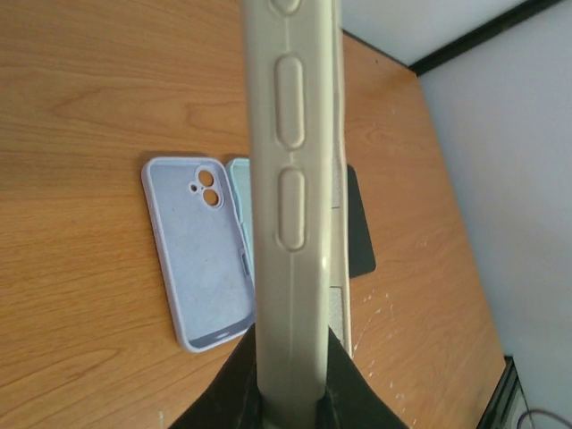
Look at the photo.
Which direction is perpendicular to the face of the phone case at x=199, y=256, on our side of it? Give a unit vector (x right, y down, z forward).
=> [0.70, -0.26, -0.67]
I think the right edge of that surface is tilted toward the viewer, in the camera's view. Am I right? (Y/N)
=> N
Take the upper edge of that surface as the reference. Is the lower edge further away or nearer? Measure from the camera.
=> nearer
